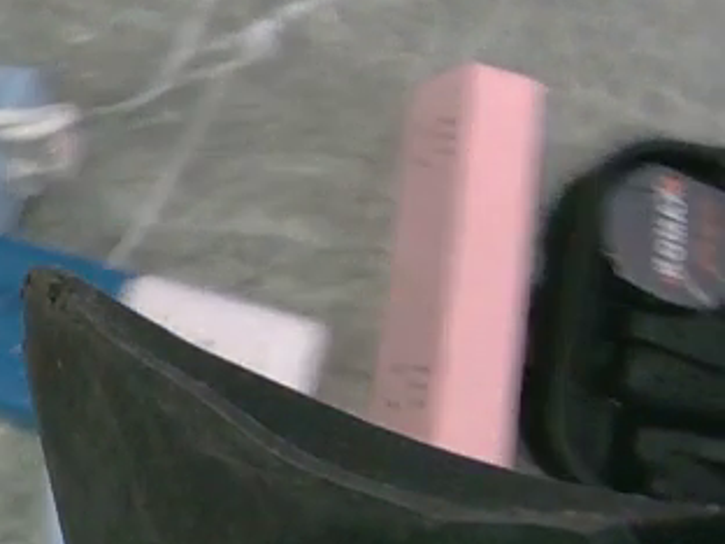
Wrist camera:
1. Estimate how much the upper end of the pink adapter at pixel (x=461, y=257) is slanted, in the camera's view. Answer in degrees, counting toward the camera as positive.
-14
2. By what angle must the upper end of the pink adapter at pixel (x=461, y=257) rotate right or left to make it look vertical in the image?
turn it 6° left
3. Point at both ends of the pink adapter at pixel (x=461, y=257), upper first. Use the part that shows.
(x=480, y=64) and (x=442, y=452)
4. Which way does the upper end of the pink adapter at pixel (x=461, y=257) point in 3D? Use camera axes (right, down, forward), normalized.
[0.13, -0.97, 0.21]
